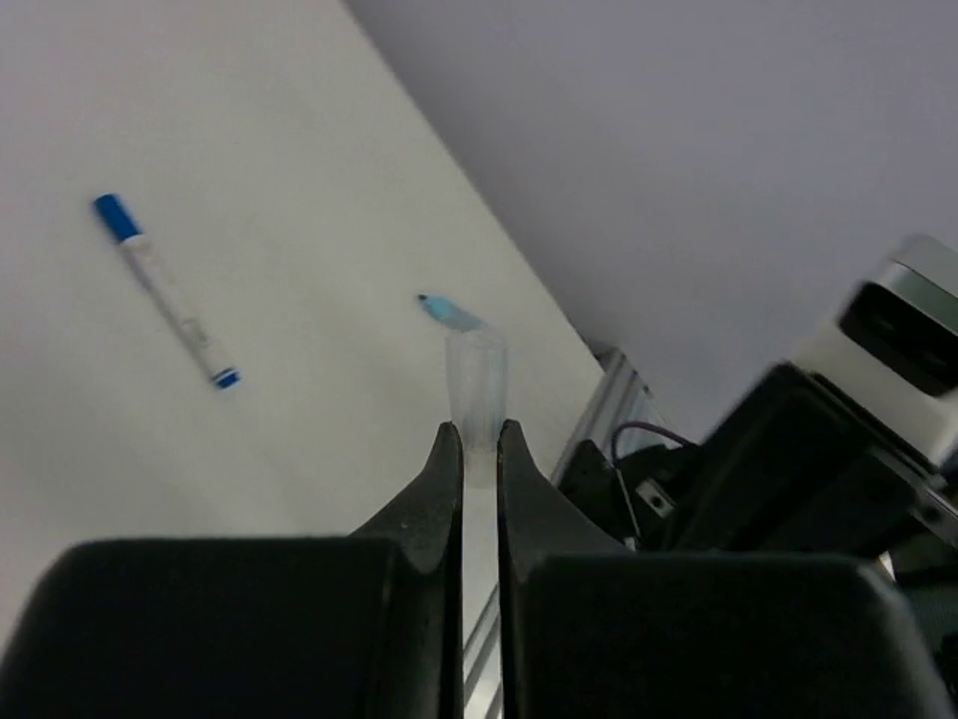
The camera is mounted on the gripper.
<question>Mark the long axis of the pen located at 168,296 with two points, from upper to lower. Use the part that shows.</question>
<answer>101,196 and 229,386</answer>
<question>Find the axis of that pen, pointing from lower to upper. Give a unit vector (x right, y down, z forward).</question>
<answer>(-0.52, -0.84, -0.10)</answer>
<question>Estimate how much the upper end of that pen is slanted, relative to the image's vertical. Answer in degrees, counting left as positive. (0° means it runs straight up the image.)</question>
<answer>34</answer>
